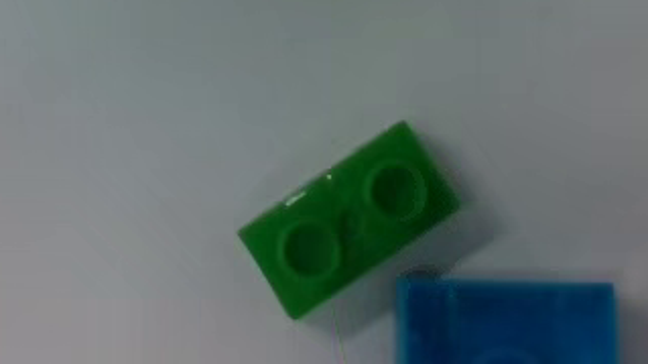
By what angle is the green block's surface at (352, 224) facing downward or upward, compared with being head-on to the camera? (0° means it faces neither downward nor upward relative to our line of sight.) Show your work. Normal (right, down, forward): x=0.05, y=-0.04, z=-1.00
Result: 1 degree upward
